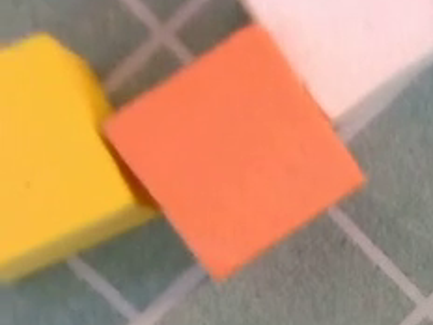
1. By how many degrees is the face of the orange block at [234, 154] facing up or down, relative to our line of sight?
Up by 5 deg
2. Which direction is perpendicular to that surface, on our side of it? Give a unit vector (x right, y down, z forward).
x=-0.11, y=-0.08, z=-0.99
